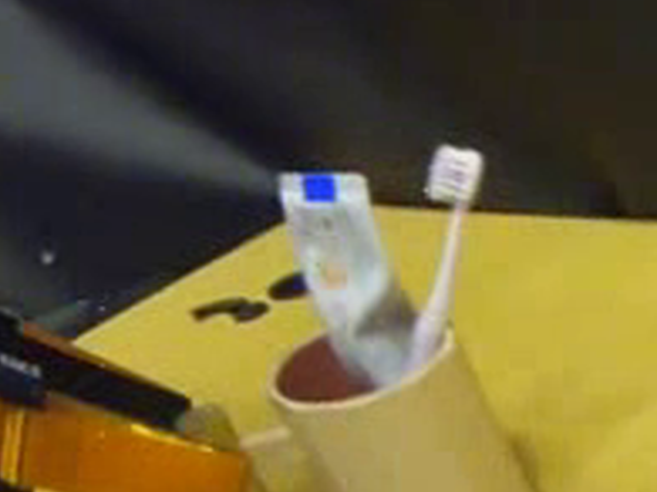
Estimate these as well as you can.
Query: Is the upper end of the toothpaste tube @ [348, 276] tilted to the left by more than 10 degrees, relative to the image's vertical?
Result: Yep
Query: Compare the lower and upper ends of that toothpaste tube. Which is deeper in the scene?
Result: Lower
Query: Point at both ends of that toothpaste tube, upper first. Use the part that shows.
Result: [314, 168] and [389, 383]
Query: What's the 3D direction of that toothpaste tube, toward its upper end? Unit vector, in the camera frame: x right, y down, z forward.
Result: [-0.28, -0.93, -0.22]
